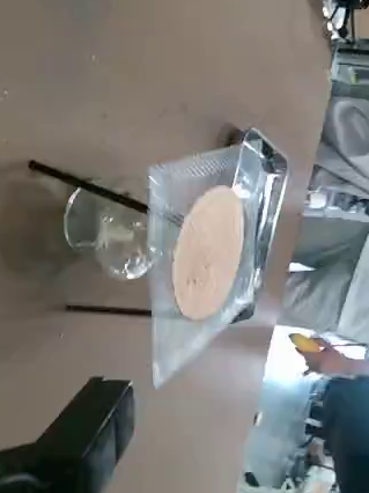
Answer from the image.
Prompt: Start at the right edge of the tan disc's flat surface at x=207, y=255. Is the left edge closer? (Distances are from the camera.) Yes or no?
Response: yes

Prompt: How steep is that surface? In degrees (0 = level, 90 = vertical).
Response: 4 deg

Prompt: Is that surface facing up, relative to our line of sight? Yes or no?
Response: no

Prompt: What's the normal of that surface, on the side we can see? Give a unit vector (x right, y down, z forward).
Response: [0.83, 0.19, -0.53]

